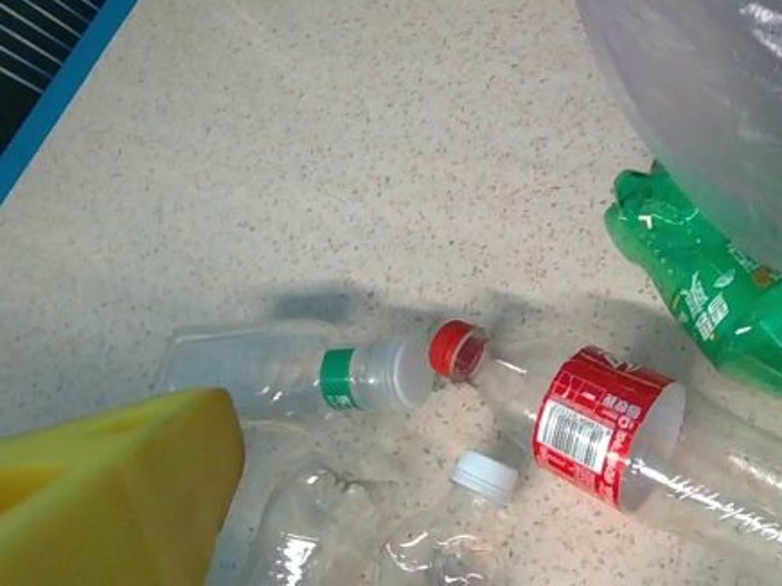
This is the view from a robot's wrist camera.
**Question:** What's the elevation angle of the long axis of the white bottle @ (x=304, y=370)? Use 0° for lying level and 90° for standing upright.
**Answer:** 5 deg

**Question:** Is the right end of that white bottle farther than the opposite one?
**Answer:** nope

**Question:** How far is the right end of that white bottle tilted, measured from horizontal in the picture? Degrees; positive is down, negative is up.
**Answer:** 8

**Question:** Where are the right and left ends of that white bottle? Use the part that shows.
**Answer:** (x=431, y=388) and (x=163, y=351)

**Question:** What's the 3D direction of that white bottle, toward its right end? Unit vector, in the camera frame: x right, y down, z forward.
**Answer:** (0.84, 0.09, -0.53)

